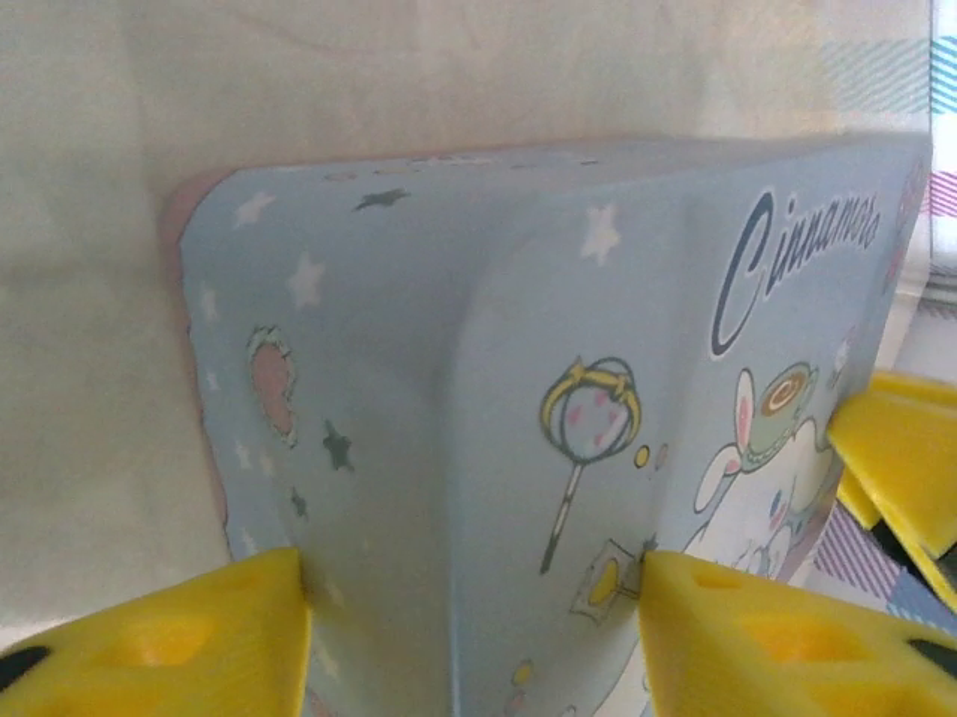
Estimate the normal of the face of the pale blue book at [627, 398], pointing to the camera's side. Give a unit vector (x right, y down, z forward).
[0.69, 0.27, -0.67]
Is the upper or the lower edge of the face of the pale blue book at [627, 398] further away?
the lower edge
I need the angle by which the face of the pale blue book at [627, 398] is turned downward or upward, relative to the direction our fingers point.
4 degrees upward
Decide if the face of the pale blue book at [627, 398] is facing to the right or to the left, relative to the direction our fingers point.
to the right
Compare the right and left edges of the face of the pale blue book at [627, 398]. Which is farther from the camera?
the right edge
